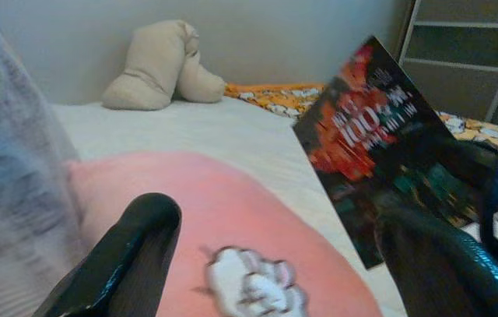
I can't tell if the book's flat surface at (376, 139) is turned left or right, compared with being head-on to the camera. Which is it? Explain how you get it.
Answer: Normal (right, down, forward): x=-0.79, y=0.03, z=-0.61
Result: left
